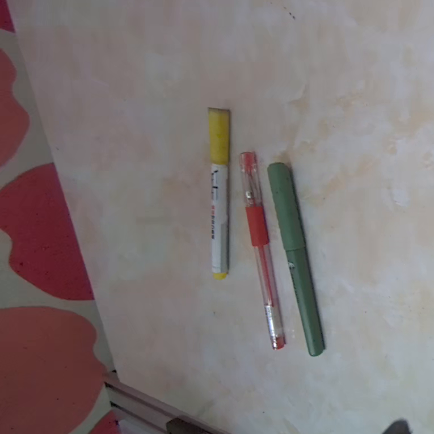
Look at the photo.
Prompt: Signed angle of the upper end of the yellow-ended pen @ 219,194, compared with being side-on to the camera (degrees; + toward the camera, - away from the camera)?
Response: 25

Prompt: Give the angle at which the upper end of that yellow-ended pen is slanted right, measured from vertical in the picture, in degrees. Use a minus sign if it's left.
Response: 0

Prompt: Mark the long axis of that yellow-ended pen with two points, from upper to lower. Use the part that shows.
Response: 219,108 and 220,279

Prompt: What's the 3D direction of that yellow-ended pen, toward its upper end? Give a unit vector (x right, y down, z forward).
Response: (0.00, -0.89, -0.45)

